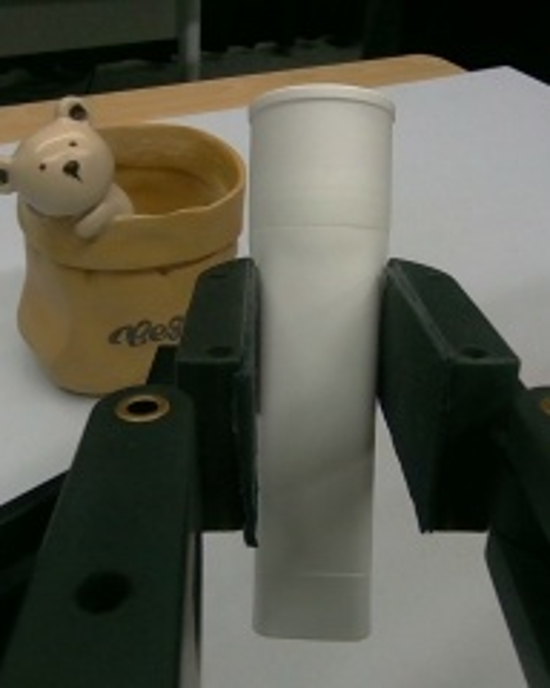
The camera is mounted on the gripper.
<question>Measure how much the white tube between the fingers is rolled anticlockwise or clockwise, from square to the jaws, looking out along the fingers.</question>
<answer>0 deg</answer>
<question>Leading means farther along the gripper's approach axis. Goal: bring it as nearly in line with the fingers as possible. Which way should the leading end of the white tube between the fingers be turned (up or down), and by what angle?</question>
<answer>turn it 75 deg down</answer>
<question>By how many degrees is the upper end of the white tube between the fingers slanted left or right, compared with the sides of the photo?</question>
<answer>1 deg right</answer>
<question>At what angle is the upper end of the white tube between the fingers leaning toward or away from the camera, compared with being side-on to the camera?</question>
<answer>6 deg toward</answer>
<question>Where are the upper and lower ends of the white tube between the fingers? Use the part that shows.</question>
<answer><322, 84> and <312, 639></answer>
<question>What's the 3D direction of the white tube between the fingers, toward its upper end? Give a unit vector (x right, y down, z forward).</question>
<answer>[0.01, -1.00, -0.06]</answer>
